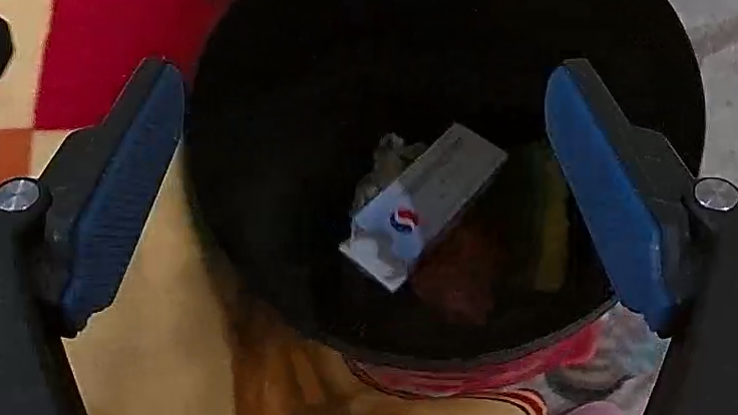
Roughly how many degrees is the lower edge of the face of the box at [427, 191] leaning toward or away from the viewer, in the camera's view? Toward the viewer by 27°.
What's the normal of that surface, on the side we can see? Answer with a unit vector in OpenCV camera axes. (0.09, -0.42, -0.90)
